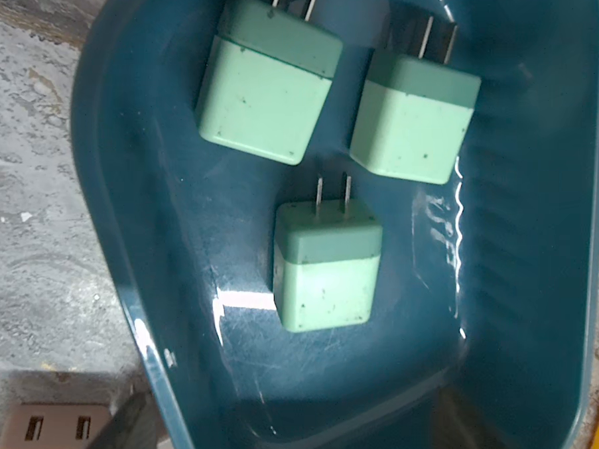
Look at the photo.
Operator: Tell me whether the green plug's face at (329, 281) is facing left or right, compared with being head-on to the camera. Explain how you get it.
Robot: Normal (right, down, forward): [0.30, 0.42, -0.86]
Result: Right.
